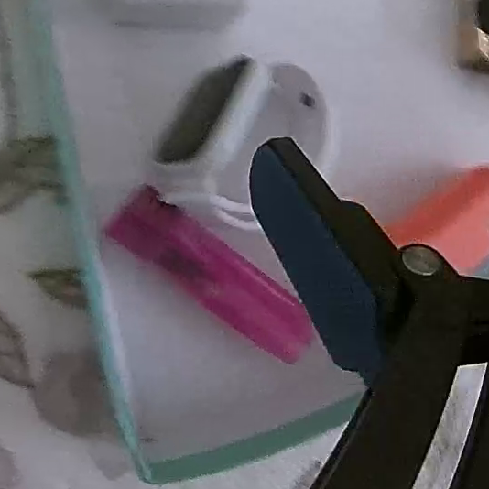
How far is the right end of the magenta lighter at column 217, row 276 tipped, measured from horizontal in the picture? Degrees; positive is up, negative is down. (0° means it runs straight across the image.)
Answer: -38
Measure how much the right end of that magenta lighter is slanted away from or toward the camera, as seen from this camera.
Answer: 19 degrees away.
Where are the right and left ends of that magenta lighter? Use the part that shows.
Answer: column 309, row 345 and column 126, row 202
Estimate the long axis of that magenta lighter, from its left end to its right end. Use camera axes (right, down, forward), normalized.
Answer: (0.73, 0.61, 0.31)
